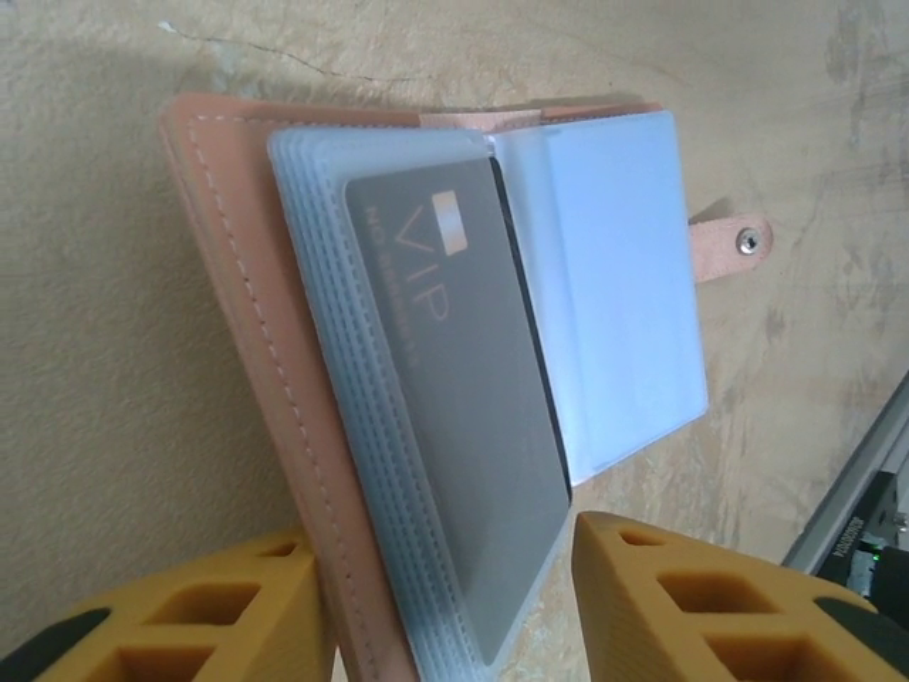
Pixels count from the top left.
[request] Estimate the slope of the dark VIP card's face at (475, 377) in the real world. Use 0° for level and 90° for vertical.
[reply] 21 degrees
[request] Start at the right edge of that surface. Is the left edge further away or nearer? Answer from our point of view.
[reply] Nearer
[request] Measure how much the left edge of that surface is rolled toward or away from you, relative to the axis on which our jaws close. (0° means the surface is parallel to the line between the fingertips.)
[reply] Toward me by 58 degrees
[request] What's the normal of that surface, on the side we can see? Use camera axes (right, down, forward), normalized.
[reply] x=0.85, y=-0.12, z=-0.51
